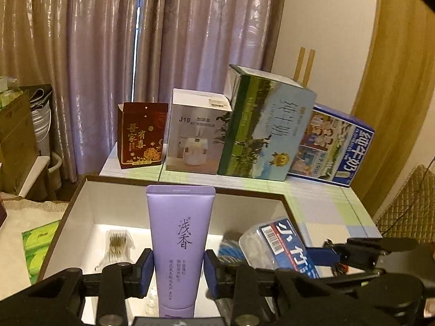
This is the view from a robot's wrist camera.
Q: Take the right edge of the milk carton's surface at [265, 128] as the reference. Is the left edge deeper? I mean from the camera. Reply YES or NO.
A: NO
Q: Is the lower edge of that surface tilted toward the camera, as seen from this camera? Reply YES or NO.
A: NO
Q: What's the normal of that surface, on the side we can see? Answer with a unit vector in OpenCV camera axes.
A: (0.16, 0.56, -0.81)
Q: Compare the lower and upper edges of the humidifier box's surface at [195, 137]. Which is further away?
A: lower
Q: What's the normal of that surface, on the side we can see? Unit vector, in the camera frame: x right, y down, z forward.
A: (0.16, 0.55, -0.82)
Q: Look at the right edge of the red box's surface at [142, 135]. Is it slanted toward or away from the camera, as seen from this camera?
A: away
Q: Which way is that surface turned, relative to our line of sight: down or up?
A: down
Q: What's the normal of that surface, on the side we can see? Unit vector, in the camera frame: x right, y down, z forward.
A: (0.44, 0.51, -0.74)
